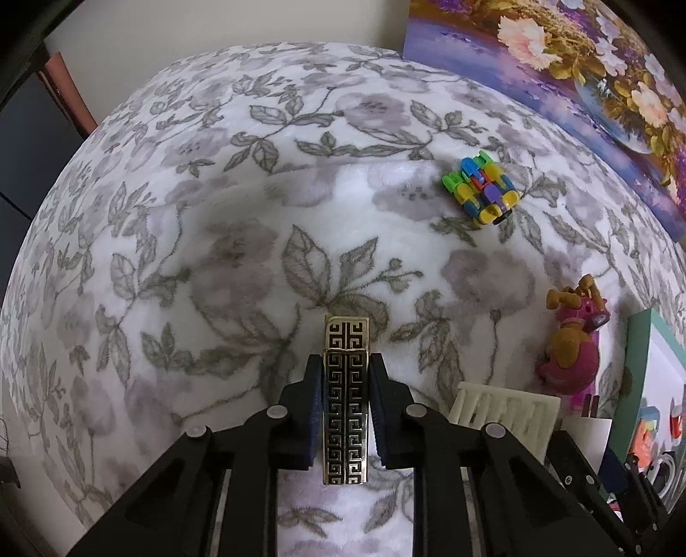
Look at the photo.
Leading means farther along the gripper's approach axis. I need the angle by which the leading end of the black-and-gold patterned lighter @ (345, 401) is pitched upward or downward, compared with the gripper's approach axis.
up by 62 deg

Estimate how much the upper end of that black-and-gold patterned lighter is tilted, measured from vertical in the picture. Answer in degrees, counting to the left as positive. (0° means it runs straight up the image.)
-2

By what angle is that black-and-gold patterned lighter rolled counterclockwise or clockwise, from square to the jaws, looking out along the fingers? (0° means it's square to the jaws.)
CW by 2 deg

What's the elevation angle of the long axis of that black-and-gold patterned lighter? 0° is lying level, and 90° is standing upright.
5 deg

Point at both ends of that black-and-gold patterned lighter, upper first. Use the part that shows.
(348, 316) and (342, 485)

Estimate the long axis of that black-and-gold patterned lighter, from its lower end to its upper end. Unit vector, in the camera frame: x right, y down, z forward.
[0.03, -0.96, 0.28]

